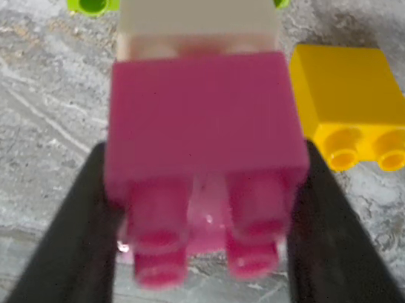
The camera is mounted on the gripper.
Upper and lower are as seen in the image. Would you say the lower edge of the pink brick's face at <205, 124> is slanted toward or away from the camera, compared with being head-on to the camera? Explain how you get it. Normal (right, down, forward): (0.07, -0.39, -0.92)
Result: Toward
